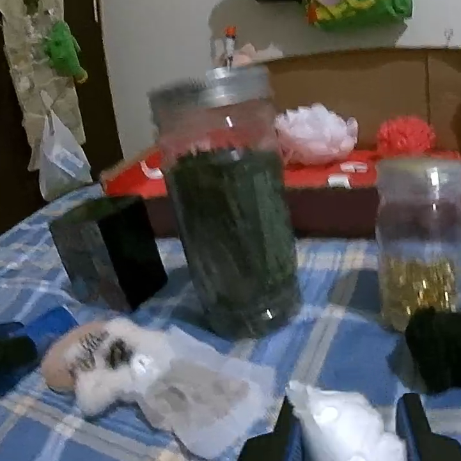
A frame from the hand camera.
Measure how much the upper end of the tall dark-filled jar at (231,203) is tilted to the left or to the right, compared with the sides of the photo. 9 degrees left.
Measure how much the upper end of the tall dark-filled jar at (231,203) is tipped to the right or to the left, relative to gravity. 2 degrees right.
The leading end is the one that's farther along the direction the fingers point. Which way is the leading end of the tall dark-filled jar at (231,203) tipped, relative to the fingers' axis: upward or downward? Down.
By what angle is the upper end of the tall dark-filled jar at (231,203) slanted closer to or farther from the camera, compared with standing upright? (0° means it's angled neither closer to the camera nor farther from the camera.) 0 degrees.
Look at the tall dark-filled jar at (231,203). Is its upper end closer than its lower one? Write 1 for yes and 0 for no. 1
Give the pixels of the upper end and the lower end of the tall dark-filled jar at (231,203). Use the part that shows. (214,70) and (257,336)
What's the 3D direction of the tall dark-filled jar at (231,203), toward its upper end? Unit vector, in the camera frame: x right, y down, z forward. [-0.18, -0.92, -0.35]
